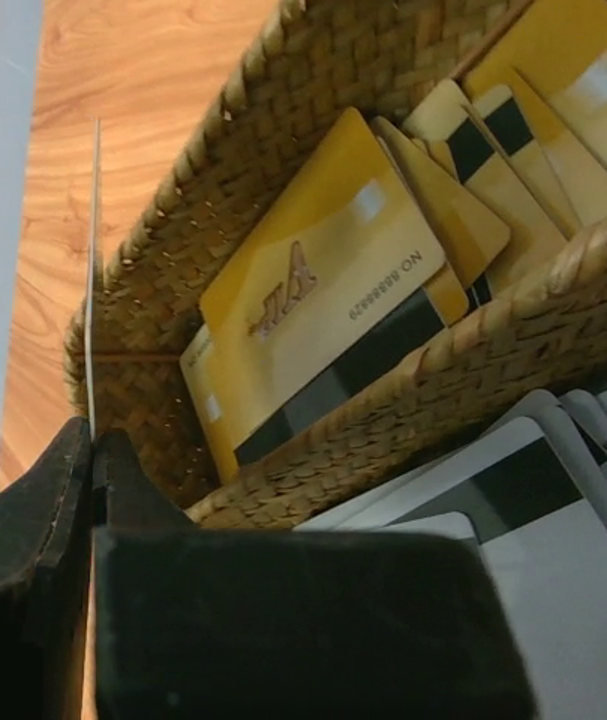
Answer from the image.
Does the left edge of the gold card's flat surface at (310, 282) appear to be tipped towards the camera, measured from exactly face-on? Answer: no
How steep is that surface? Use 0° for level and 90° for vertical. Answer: 1 deg
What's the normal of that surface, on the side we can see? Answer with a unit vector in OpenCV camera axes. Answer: (-0.74, -0.02, -0.67)
